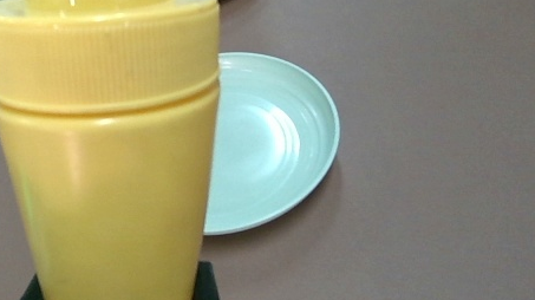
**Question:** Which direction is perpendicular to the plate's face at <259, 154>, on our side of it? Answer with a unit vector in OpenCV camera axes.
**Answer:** [-0.12, -0.64, -0.76]

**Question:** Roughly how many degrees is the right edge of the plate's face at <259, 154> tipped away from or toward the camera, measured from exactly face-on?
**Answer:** Toward by 10 degrees

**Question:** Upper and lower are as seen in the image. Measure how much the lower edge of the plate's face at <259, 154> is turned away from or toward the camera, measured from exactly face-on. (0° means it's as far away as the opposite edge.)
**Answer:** Toward by 40 degrees

